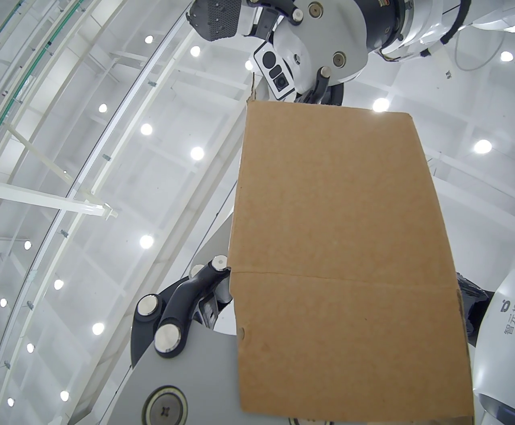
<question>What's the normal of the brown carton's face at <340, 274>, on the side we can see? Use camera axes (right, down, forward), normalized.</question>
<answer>[-0.01, -0.37, -0.93]</answer>
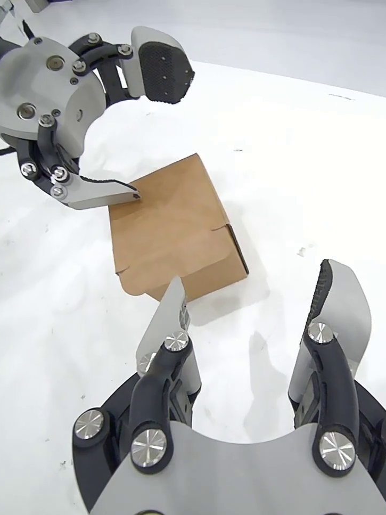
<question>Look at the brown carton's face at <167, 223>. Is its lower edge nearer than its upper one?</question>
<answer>yes</answer>
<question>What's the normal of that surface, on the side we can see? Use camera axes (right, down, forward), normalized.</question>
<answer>[-0.39, -0.42, -0.82]</answer>
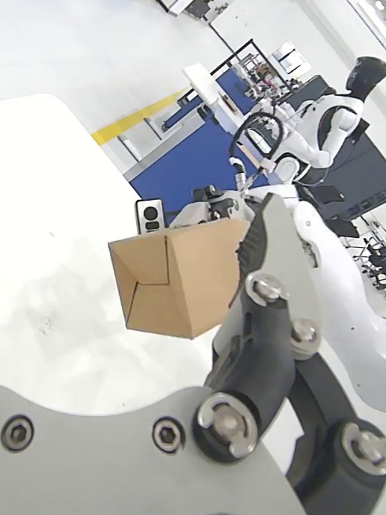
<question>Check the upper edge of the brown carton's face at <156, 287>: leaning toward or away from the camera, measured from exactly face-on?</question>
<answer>toward the camera</answer>
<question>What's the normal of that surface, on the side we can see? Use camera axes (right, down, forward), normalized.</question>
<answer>[-0.66, 0.12, -0.74]</answer>
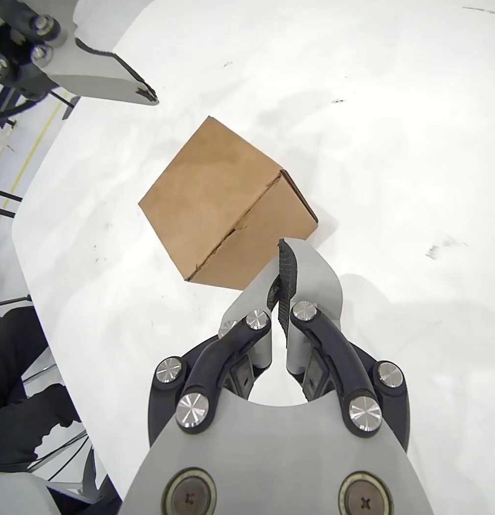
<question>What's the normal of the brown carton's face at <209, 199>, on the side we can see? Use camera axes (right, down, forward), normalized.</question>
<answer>[-0.54, -0.17, -0.83]</answer>
